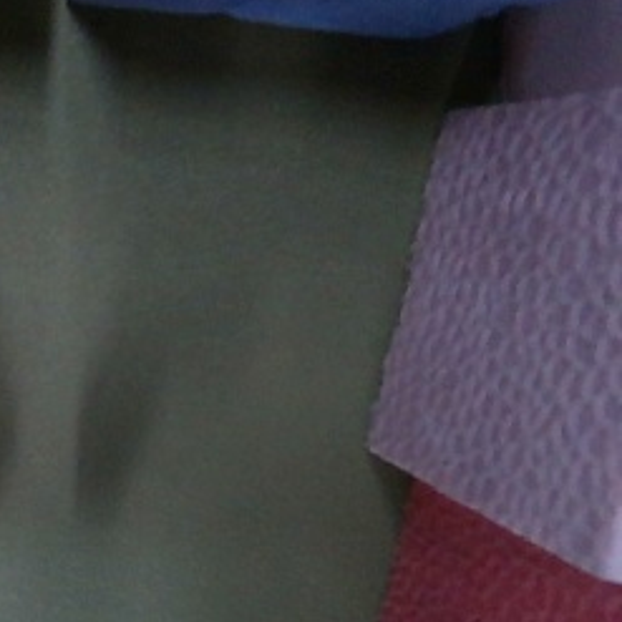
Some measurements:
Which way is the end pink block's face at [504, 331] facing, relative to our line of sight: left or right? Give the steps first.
Normal (right, down, forward): [-0.91, -0.14, -0.39]
Result: left
